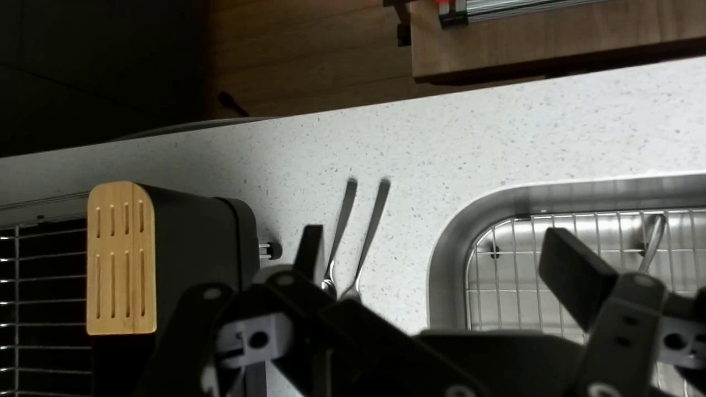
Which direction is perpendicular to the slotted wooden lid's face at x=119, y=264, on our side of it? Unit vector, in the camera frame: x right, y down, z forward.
[-0.27, -0.11, -0.96]

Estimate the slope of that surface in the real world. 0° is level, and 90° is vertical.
4 degrees.

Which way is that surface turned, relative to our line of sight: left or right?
Left.

